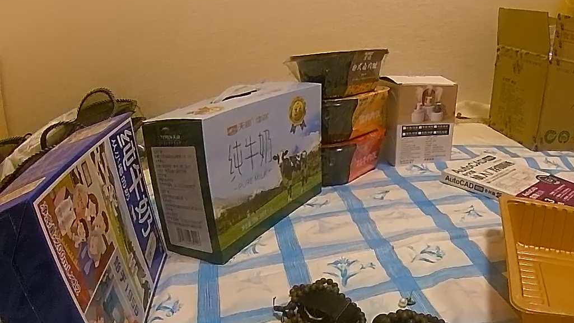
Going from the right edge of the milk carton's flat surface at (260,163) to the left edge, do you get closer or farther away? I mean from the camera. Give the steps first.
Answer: Normal (right, down, forward): [0.81, 0.10, -0.57]
Result: Closer
